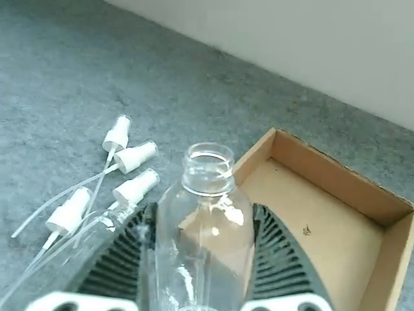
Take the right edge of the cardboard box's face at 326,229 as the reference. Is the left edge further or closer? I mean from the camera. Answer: closer
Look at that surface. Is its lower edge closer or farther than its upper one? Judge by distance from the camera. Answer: closer
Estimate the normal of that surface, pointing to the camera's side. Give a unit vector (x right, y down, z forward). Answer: x=0.10, y=-0.65, z=-0.76
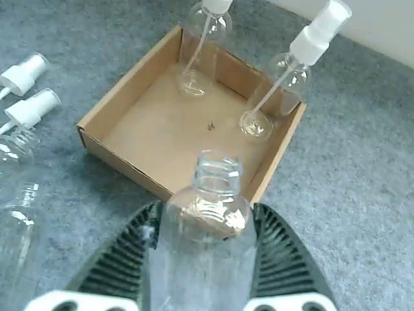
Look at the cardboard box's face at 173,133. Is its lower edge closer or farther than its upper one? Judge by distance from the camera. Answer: closer
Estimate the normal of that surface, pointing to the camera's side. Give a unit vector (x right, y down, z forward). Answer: x=0.21, y=-0.39, z=-0.90
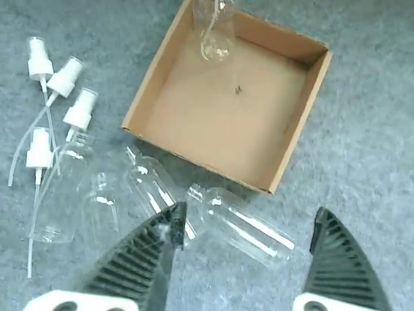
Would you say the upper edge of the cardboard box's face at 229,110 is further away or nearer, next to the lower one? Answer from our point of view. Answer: further away
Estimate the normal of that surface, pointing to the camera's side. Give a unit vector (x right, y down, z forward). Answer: x=-0.03, y=-0.13, z=-0.99
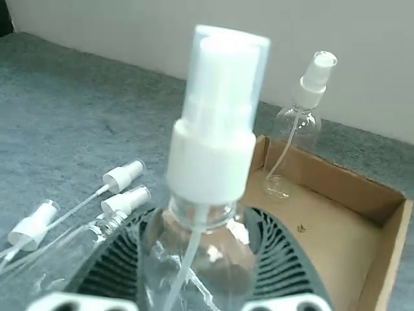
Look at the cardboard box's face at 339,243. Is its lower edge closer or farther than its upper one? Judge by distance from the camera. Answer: closer
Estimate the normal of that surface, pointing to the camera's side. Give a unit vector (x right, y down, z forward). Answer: x=0.06, y=-0.78, z=-0.62
